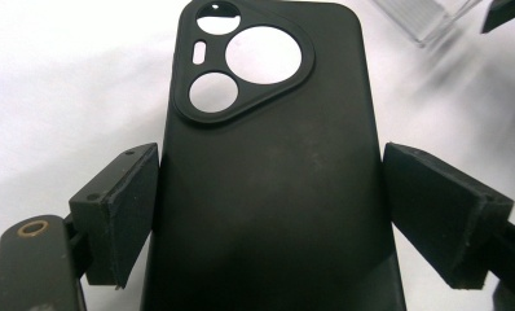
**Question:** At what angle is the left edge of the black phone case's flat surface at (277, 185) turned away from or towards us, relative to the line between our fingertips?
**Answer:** 2° away from us

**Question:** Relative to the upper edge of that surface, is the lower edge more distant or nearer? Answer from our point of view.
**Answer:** nearer

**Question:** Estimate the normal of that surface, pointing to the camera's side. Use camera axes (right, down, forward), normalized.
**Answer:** [0.03, -0.32, -0.95]

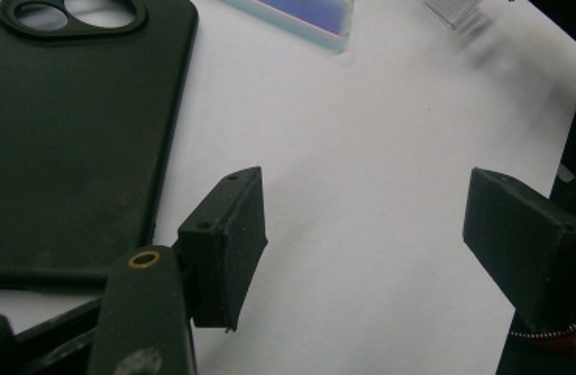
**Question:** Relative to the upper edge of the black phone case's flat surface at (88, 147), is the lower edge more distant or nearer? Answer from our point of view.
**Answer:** nearer

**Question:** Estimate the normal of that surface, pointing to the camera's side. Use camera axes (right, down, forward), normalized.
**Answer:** [0.29, -0.47, -0.84]

